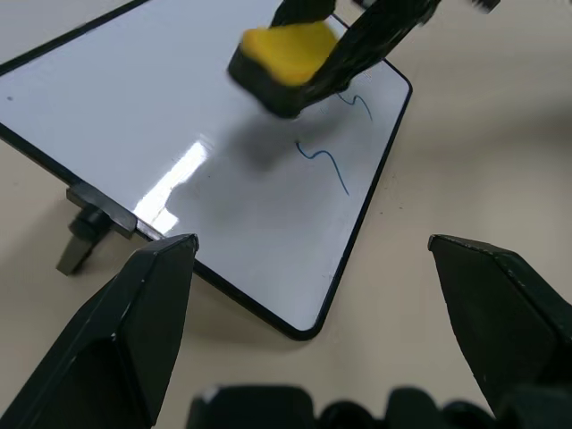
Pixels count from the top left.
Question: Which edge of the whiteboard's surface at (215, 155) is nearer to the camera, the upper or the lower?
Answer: the lower edge

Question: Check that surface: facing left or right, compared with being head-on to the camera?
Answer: right

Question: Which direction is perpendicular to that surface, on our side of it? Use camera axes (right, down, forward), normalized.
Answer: [0.49, -0.39, -0.78]

